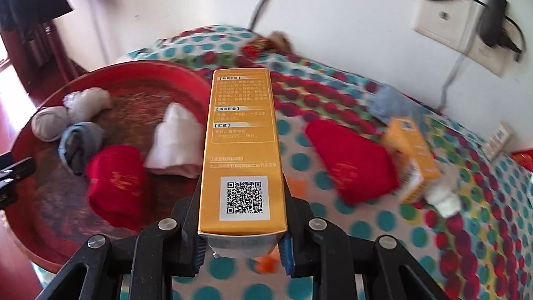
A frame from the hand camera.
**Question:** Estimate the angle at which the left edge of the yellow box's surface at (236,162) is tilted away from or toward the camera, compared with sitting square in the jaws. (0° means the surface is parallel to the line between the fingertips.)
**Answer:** Away from the camera by 2 degrees

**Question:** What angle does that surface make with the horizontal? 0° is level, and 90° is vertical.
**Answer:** 5 degrees

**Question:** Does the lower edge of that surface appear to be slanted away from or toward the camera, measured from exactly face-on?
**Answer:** Toward the camera

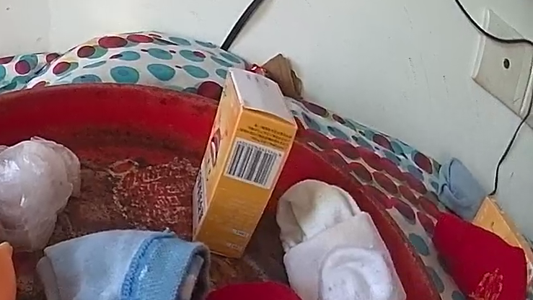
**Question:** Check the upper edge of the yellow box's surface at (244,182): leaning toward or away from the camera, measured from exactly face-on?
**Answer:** Toward the camera

